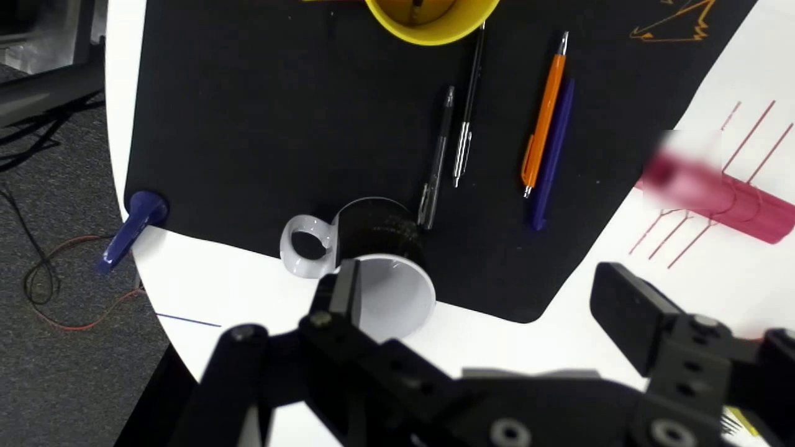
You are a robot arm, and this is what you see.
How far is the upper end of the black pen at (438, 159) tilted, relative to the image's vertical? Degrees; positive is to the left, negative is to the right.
-12

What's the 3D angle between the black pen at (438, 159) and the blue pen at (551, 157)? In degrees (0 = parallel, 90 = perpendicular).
4°

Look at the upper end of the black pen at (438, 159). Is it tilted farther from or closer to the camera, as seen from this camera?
closer

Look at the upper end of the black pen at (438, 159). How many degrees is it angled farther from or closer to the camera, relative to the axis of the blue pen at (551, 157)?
2° closer

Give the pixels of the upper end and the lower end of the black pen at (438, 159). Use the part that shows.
(453, 86) and (423, 229)

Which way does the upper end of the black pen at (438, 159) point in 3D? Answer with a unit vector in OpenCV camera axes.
x=0.15, y=-0.88, z=-0.46

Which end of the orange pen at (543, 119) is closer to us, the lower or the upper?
upper

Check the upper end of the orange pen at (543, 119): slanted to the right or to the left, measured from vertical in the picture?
right

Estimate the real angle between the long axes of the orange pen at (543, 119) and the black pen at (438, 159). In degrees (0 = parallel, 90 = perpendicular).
3°

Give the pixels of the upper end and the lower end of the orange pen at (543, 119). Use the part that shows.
(567, 31) and (522, 197)

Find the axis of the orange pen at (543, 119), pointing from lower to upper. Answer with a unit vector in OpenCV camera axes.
x=0.12, y=-0.90, z=-0.43

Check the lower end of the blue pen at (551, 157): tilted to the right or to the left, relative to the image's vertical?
left

